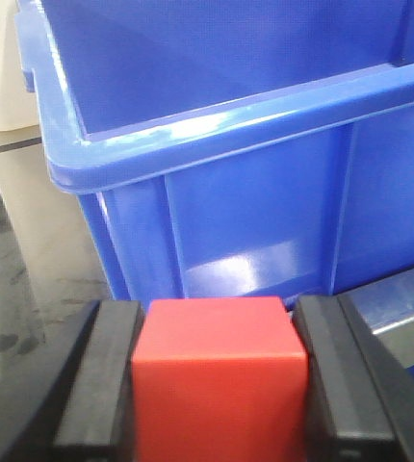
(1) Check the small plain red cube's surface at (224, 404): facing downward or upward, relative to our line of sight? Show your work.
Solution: Normal (right, down, forward): (0.02, 0.34, -0.94)
Result: down
